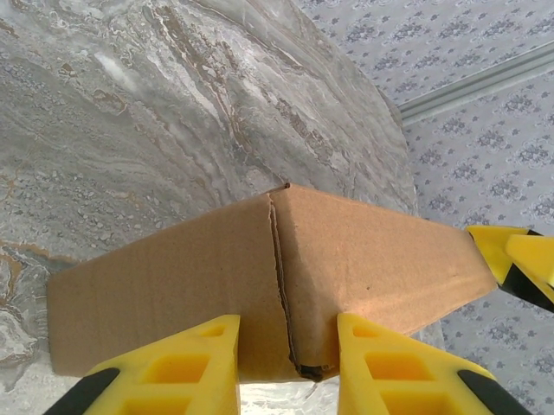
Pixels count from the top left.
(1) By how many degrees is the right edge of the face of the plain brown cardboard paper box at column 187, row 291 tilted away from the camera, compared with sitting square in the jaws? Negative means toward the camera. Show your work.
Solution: Normal (right, down, forward): x=-0.60, y=-0.07, z=-0.80
Line between the fingertips: x=1.00, y=0.00, z=-0.03
Result: -35
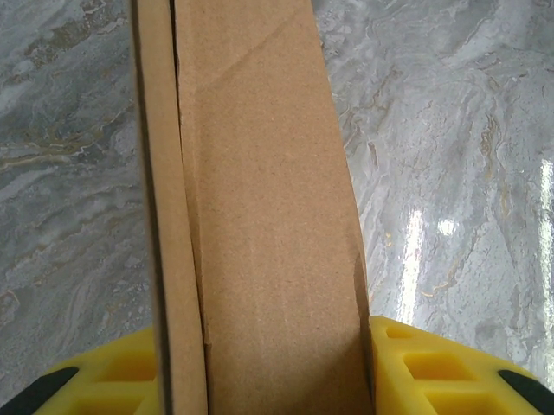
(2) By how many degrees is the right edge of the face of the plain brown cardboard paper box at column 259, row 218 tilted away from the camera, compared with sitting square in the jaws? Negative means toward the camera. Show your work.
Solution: Normal (right, down, forward): x=0.25, y=-0.28, z=-0.93
Line between the fingertips: x=1.00, y=0.00, z=-0.03
Result: 16
